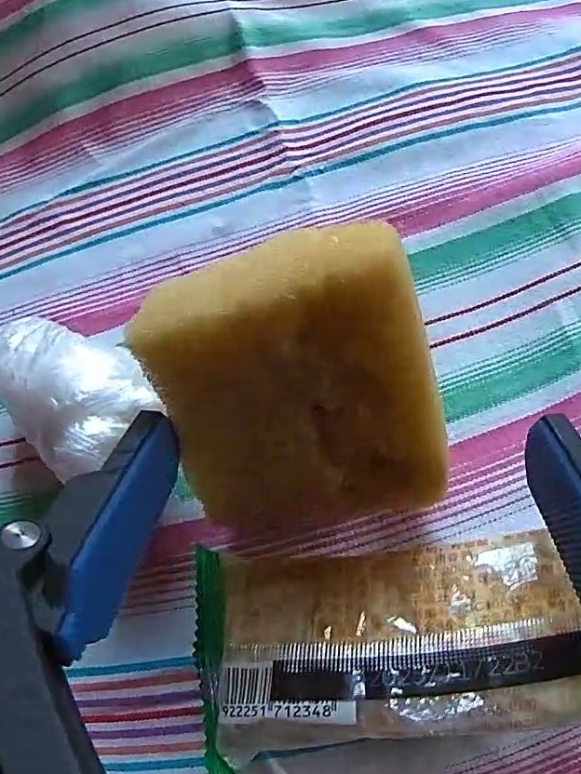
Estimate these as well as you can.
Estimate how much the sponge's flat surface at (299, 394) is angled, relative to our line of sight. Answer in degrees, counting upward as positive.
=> -35
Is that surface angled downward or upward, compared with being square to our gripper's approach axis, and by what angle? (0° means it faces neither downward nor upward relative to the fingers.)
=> 7° down
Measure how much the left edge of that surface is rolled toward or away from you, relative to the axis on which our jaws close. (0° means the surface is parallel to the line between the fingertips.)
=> 5° toward
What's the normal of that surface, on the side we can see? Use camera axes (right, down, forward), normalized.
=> (0.00, 0.56, -0.83)
